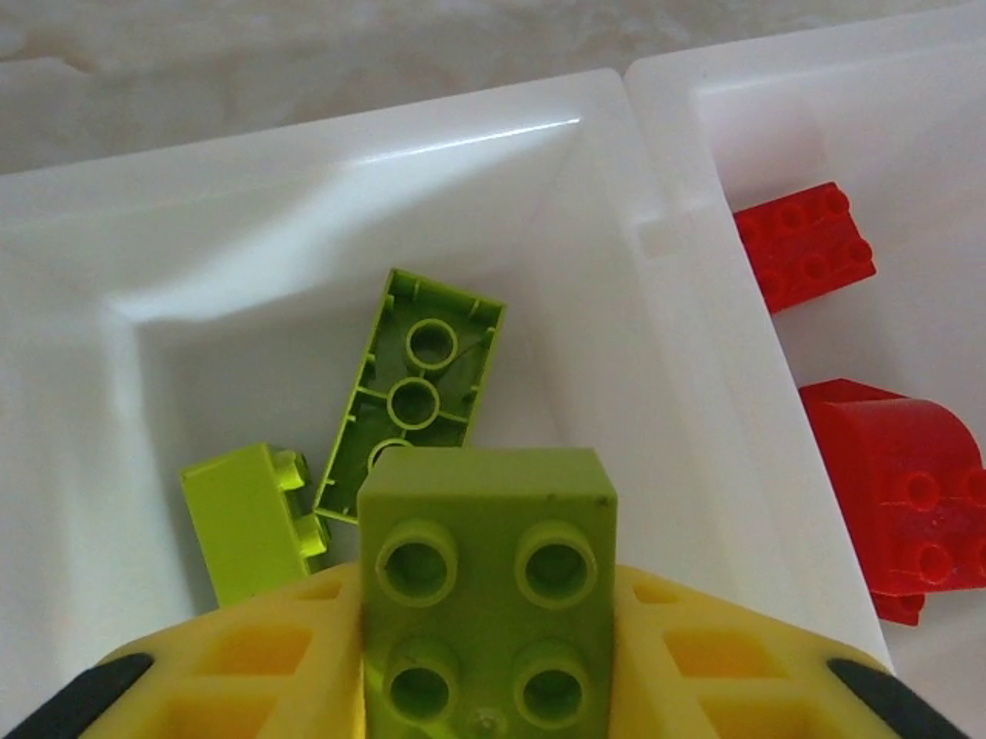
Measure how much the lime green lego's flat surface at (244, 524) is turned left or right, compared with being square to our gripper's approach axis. 8° right
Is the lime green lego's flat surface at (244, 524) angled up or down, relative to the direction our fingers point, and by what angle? 35° up
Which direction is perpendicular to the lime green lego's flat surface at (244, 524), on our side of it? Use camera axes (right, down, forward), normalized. x=0.12, y=-0.16, z=-0.98
